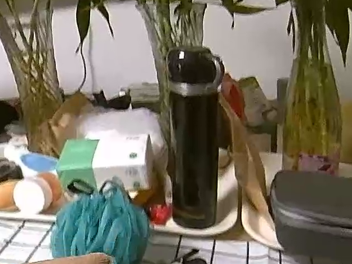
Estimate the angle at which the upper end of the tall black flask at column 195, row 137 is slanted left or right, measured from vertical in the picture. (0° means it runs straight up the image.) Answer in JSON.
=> {"direction": "right", "degrees": 1}
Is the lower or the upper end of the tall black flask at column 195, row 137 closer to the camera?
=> Upper.
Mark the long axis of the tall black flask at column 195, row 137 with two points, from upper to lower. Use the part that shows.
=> column 194, row 47 and column 190, row 227
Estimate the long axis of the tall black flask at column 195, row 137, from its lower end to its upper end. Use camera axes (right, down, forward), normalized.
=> (0.03, -0.94, -0.34)
